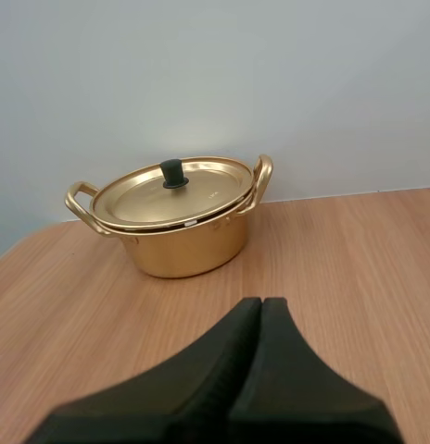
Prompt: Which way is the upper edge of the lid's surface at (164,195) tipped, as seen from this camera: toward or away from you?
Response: Away.

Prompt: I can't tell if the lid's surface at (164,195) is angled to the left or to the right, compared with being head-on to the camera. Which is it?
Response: Left.

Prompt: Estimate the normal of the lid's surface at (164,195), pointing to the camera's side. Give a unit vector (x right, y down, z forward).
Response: (-0.20, -0.86, -0.47)

